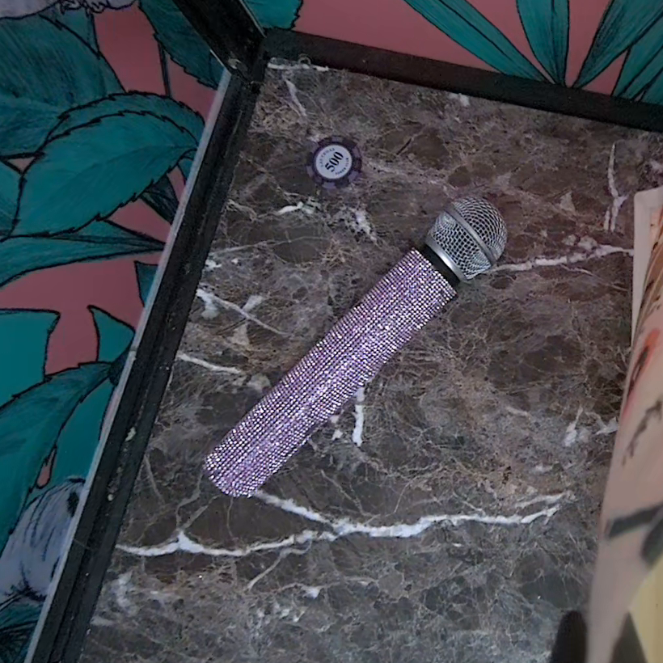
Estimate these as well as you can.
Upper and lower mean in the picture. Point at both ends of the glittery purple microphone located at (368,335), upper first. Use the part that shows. (493,206) and (220,489)
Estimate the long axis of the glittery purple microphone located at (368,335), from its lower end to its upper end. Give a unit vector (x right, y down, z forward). (0.68, -0.72, -0.14)
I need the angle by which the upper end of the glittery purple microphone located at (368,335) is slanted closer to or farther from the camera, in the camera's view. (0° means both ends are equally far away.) Closer to the camera by 7°
